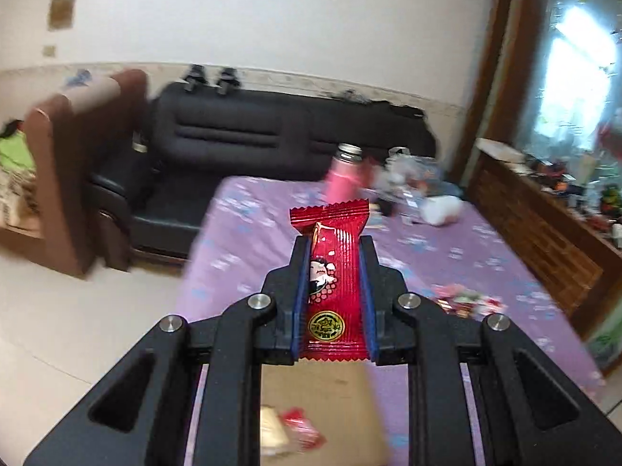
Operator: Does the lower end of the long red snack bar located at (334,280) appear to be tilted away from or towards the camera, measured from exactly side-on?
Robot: towards
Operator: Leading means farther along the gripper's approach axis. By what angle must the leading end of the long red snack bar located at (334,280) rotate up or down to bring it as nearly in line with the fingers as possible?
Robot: turn it 30 degrees down
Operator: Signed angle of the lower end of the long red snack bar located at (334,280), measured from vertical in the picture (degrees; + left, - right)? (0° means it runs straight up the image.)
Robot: 1
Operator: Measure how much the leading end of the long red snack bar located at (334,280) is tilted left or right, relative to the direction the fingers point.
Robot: 2 degrees right
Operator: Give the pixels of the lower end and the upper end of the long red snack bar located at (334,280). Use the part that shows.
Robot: (333,360) and (336,199)
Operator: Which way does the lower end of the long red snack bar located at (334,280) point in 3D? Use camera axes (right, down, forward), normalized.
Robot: (-0.07, 0.84, -0.53)
